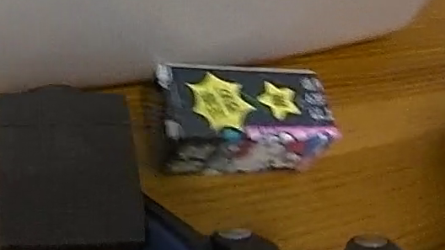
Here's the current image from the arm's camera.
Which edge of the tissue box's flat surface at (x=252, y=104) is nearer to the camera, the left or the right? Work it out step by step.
Normal (right, down, forward): x=0.34, y=-0.53, z=-0.78
Result: Left.

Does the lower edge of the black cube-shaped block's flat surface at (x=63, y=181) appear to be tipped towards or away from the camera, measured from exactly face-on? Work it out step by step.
Normal (right, down, forward): x=0.31, y=-0.55, z=-0.77
Result: Towards.

